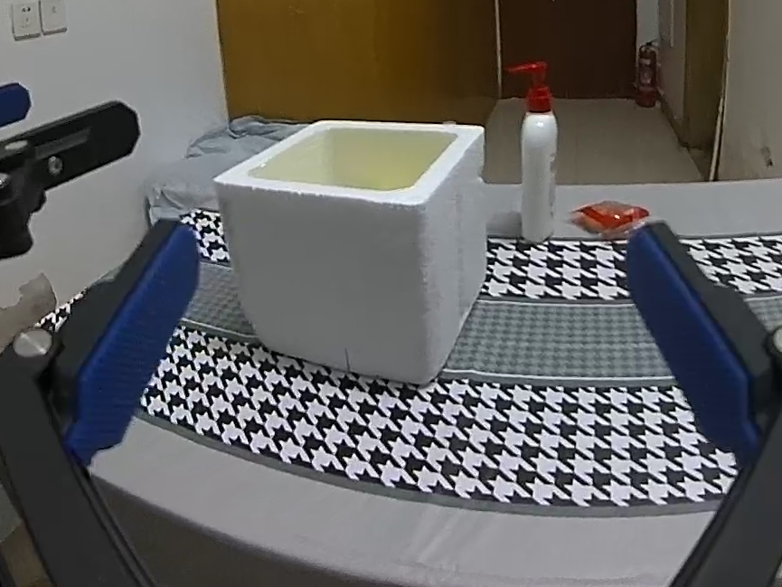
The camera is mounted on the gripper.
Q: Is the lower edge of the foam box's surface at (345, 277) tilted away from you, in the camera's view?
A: Yep.
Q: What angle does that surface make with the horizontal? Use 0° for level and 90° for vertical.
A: 90°.
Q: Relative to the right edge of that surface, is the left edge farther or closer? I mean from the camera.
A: Farther.
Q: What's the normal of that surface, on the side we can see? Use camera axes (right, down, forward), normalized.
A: (-0.37, 0.53, -0.76)
